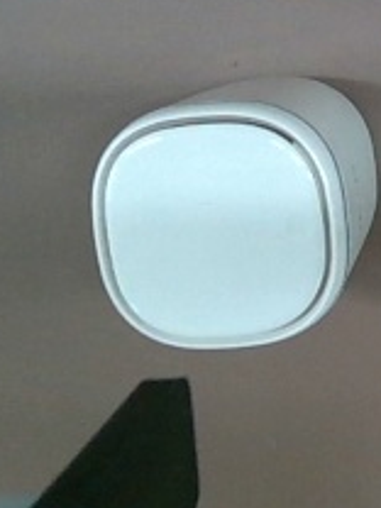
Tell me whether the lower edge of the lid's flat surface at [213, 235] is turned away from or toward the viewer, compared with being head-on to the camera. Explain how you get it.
Normal (right, down, forward): [-0.35, 0.37, -0.86]
Result: away from the viewer
